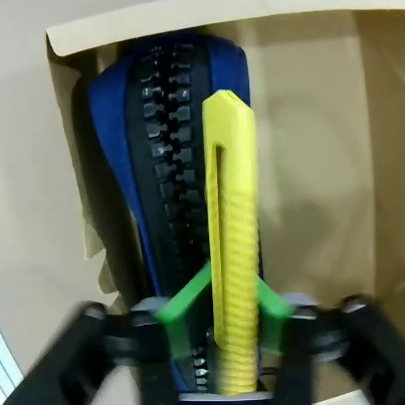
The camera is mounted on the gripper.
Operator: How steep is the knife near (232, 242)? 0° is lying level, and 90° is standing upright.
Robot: 4°
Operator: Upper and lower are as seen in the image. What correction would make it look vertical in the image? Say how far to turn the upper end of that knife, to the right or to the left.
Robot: Turn it 2° to the right
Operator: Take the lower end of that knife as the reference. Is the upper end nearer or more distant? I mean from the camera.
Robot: Nearer
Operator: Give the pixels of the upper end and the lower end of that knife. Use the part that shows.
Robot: (227, 90) and (235, 394)
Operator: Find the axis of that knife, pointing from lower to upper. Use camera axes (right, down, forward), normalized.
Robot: [-0.04, -0.97, -0.23]
